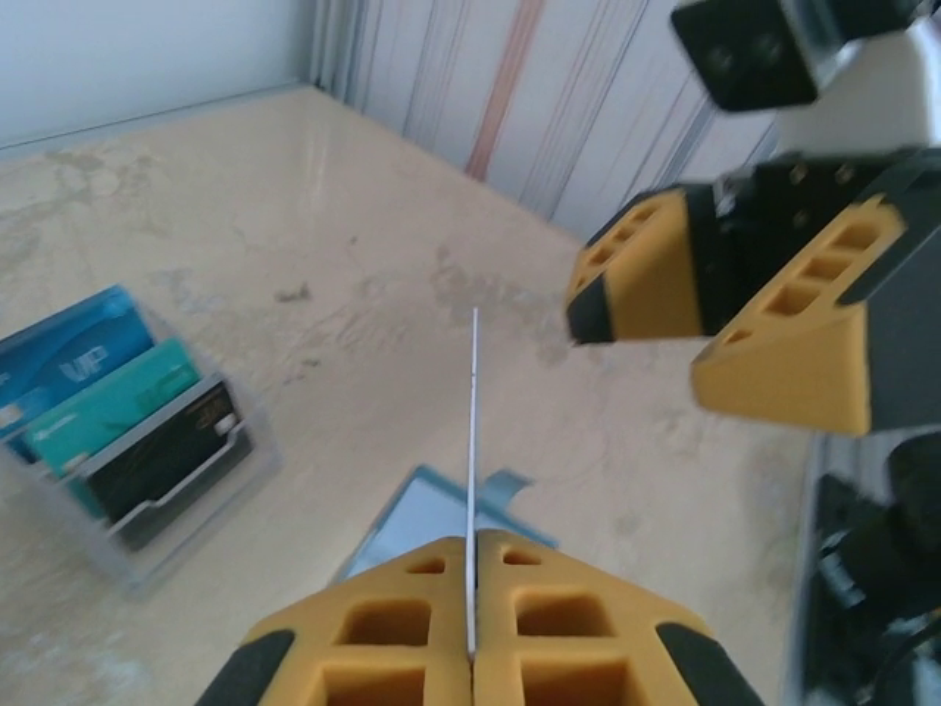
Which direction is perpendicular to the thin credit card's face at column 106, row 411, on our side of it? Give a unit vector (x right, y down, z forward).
(0.77, -0.19, -0.61)

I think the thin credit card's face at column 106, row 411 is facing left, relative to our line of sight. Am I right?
nope

